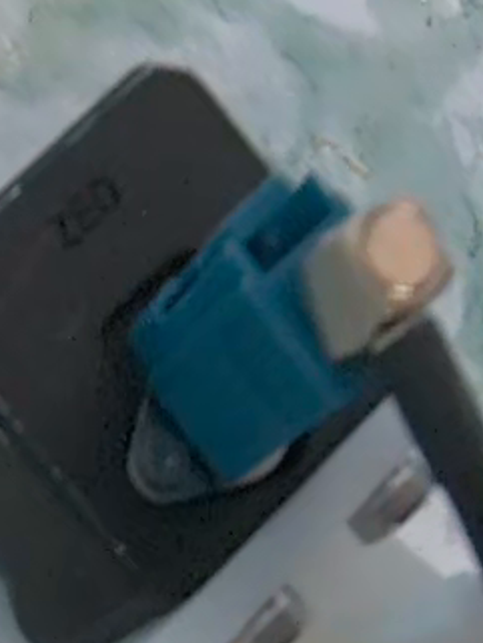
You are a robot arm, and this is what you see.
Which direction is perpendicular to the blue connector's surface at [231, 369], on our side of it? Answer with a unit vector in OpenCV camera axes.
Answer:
[-0.61, 0.52, -0.60]
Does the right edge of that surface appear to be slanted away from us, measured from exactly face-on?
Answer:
nope
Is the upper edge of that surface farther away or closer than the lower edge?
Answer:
closer
